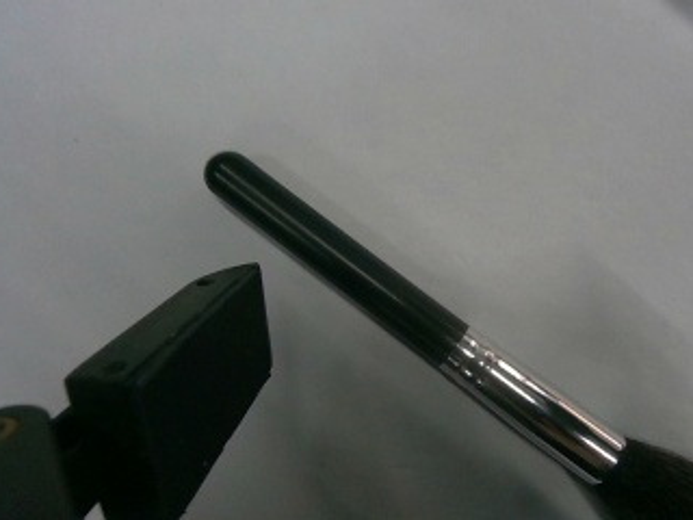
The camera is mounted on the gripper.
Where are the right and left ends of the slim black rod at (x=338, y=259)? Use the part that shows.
(x=455, y=346) and (x=209, y=161)

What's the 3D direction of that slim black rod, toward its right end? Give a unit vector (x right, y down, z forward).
x=0.78, y=0.60, z=-0.18

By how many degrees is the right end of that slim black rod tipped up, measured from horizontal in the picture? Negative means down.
-37

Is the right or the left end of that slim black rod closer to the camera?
the right end

